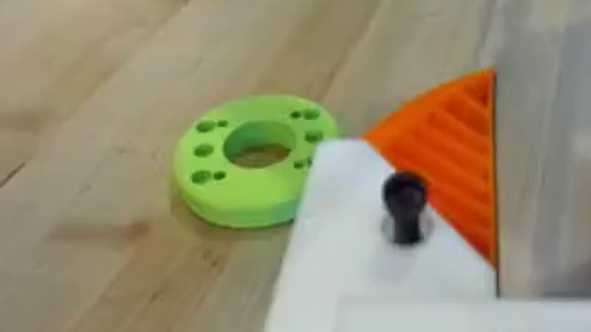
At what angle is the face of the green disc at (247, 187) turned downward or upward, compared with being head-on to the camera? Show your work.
Normal (right, down, forward): (-0.11, -0.69, -0.72)
Result: Upward by 43 degrees
